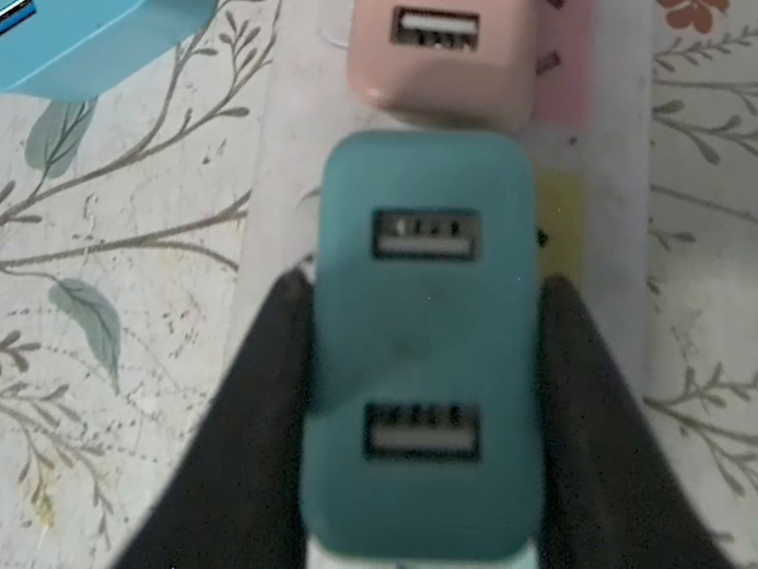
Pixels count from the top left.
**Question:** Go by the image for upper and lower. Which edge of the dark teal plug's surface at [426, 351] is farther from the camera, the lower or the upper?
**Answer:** Lower

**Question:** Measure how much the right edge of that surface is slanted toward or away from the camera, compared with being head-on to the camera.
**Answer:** Toward by 3 deg

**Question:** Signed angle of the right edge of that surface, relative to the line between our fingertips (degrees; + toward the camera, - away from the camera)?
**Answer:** 3

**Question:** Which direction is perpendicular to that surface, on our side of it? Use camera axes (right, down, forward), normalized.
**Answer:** x=-0.11, y=0.13, z=-0.99

